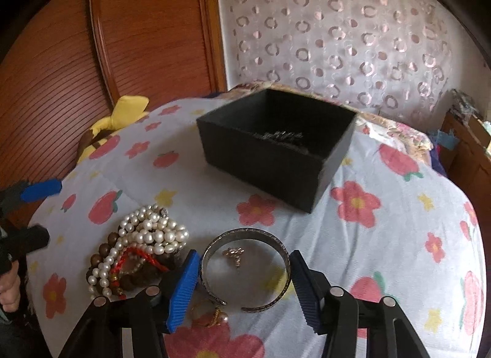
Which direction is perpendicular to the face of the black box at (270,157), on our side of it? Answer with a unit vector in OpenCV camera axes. (-0.62, 0.57, -0.54)
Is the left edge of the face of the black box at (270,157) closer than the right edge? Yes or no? no
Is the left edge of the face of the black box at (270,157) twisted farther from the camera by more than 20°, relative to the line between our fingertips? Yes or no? yes
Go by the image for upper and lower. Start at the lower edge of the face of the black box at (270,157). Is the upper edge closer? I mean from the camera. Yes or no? yes
